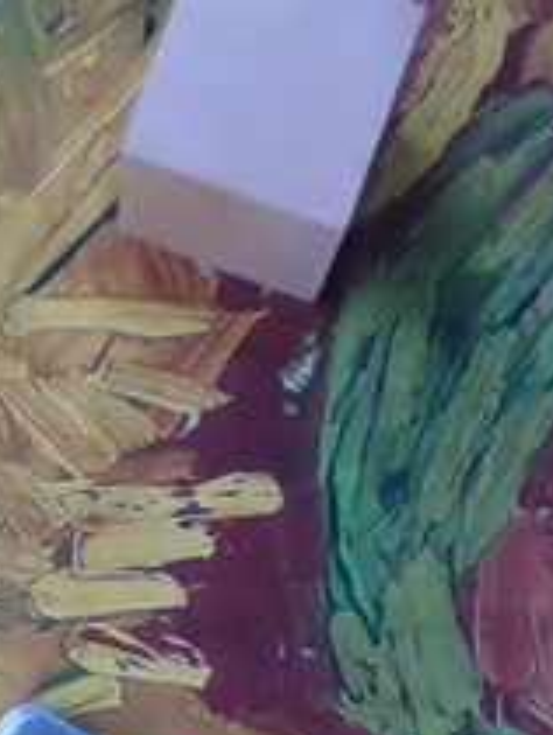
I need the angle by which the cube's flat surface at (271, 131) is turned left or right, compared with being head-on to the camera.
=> Right by 6 deg
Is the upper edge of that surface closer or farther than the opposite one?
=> Farther
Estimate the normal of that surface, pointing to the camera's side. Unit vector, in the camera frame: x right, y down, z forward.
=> x=0.10, y=-0.22, z=-0.97
